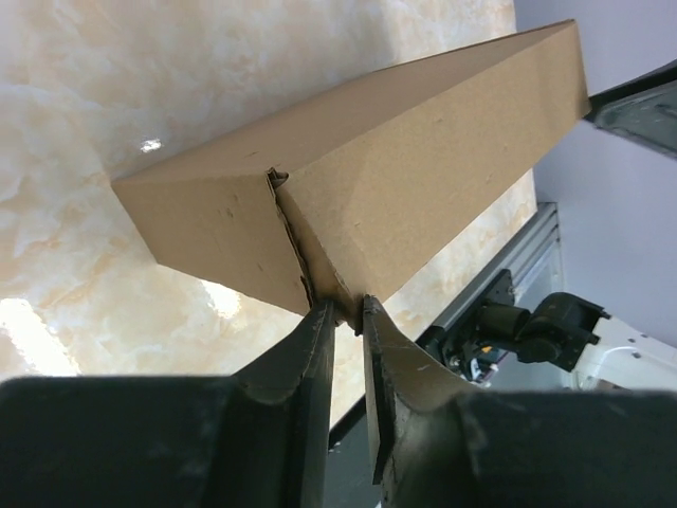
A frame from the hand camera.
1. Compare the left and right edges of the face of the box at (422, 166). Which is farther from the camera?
the right edge
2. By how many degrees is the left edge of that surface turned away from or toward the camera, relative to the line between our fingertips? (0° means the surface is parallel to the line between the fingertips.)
toward the camera by 42 degrees
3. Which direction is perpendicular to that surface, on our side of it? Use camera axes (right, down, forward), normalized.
x=0.65, y=0.04, z=-0.76
